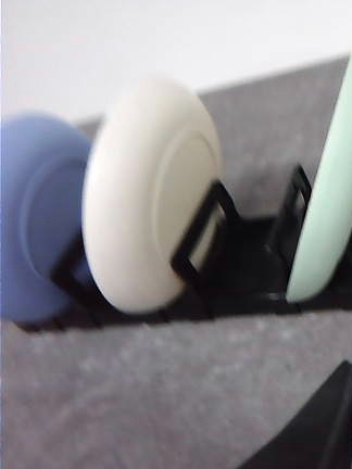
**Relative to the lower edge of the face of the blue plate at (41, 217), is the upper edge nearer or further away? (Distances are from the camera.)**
nearer

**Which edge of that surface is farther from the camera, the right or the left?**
right

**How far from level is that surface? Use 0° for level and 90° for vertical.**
71 degrees

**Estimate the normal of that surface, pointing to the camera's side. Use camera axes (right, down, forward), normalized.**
[0.88, 0.13, -0.46]

